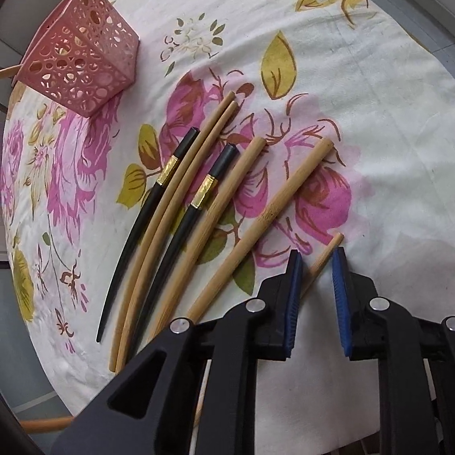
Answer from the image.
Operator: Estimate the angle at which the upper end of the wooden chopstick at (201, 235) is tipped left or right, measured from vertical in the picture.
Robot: 28° right.
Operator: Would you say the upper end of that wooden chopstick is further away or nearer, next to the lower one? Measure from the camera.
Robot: Nearer.
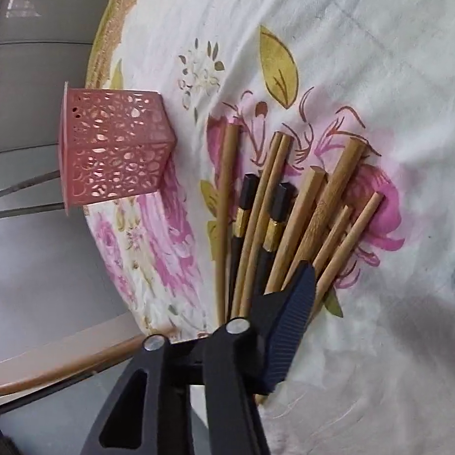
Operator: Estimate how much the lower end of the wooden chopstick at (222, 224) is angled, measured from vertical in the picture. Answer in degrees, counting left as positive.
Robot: 3
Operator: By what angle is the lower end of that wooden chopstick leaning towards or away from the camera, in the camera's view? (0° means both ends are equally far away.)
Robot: 29° away from the camera.
